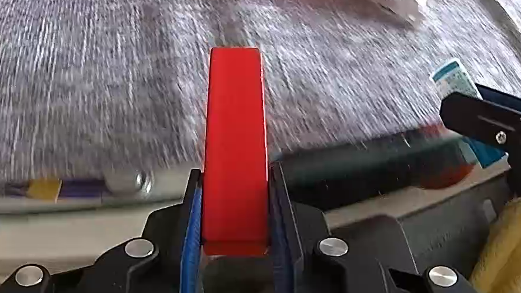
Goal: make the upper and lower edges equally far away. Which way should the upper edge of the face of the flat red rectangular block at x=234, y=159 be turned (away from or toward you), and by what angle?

turn it 26° toward me

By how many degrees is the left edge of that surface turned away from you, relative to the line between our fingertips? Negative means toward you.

-4

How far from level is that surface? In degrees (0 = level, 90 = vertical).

3°

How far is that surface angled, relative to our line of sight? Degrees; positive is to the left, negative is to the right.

-5

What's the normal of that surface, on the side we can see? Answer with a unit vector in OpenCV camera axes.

[0.13, -0.47, -0.87]

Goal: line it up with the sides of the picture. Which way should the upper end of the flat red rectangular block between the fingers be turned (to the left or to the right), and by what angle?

turn it 1° left

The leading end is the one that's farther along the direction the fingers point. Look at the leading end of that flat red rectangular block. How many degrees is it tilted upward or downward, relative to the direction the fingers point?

37° up

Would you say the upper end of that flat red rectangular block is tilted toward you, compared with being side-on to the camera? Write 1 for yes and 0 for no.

0

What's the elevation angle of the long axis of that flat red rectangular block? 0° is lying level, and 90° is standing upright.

1°

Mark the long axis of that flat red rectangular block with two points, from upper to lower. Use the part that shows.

x=236, y=47 and x=232, y=256

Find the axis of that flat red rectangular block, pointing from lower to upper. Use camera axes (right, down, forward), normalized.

[-0.02, -0.88, 0.47]

